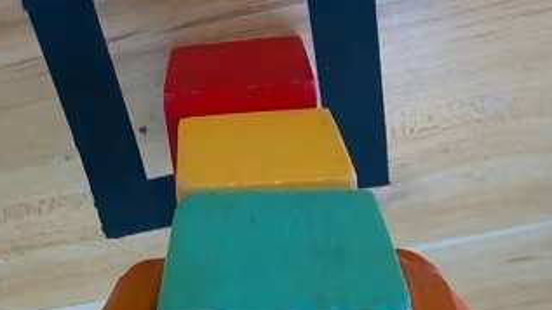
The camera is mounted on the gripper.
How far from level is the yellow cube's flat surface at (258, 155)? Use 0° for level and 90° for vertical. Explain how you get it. Normal (right, down, forward): (-0.03, -0.88, -0.48)
Up: (0.08, 0.44, -0.90)
Result: 87 deg
